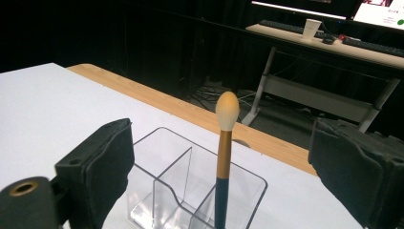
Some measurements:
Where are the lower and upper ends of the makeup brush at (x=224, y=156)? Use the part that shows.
(x=219, y=228) and (x=228, y=91)
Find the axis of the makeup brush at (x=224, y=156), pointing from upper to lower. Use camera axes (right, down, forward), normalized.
[-0.06, 0.99, 0.10]
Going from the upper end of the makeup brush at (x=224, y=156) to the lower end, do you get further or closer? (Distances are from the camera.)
further
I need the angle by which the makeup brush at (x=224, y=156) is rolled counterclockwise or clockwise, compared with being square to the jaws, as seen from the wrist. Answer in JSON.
{"direction": "clockwise", "degrees": 3}
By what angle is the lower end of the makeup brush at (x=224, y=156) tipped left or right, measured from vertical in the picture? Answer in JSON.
{"direction": "left", "degrees": 4}
